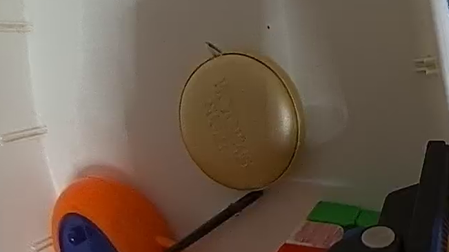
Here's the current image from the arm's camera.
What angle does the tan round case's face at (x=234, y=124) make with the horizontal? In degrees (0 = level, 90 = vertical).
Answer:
3°
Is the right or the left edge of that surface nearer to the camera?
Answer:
right
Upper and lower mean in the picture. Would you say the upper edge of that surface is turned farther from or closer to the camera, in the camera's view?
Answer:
closer
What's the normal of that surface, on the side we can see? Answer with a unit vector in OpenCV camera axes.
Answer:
x=-0.43, y=0.19, z=-0.88
